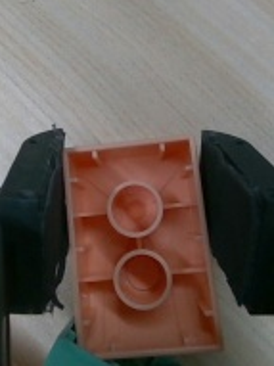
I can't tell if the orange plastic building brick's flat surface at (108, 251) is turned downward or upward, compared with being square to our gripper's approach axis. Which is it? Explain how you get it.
Normal (right, down, forward): [0.14, -0.15, -0.98]
Fingers: [-0.09, -0.41, 0.91]
Result: Up
